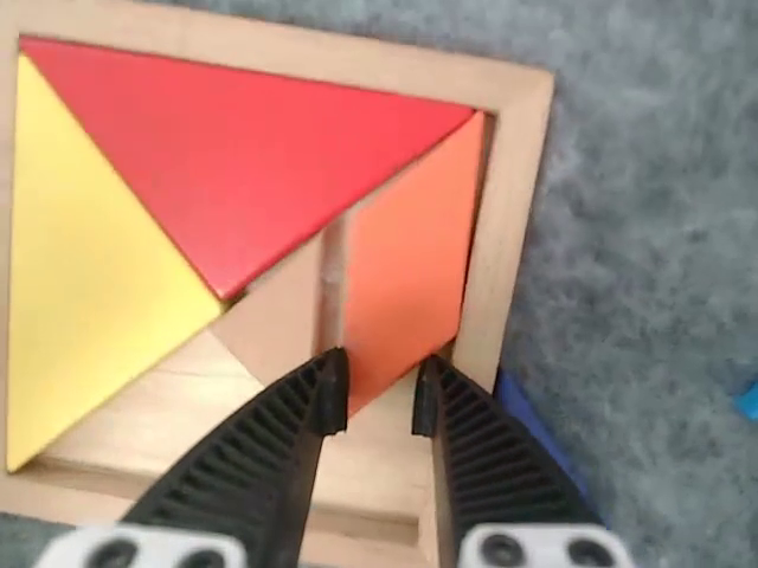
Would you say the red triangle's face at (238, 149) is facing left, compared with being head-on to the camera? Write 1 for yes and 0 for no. 1
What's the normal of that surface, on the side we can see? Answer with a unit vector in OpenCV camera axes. x=-0.09, y=0.18, z=-0.98
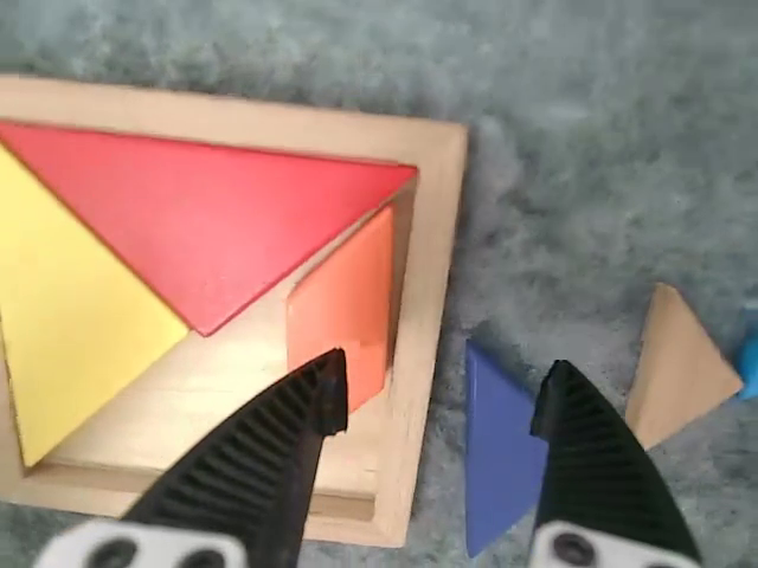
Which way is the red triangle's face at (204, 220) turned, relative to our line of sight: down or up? Down.
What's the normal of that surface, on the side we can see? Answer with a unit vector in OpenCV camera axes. x=-0.09, y=0.30, z=-0.95
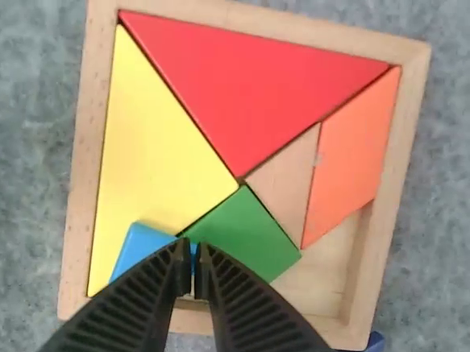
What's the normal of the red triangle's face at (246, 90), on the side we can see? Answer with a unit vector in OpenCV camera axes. x=0.13, y=0.05, z=-0.99
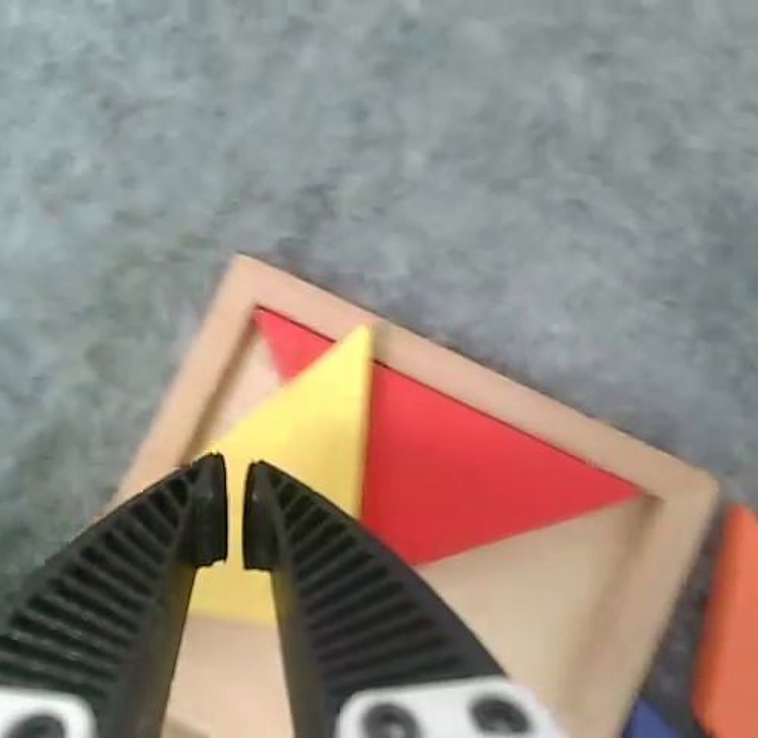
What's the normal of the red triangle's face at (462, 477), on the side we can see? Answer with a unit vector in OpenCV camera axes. x=0.00, y=-0.11, z=-0.99
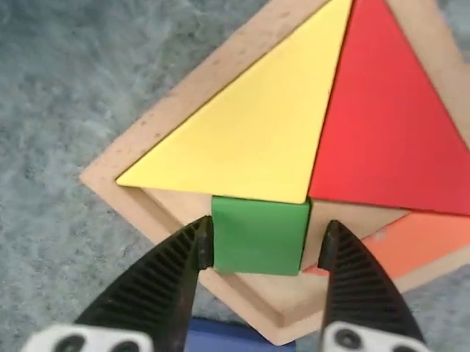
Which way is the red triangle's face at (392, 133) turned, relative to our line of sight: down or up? Down.
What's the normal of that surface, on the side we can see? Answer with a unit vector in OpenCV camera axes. x=-0.05, y=0.45, z=-0.89
